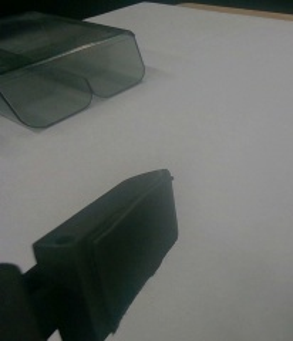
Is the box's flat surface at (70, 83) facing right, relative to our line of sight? yes
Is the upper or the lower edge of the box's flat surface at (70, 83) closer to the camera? the upper edge
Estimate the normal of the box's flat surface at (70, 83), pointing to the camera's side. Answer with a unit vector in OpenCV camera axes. x=0.57, y=0.36, z=-0.74
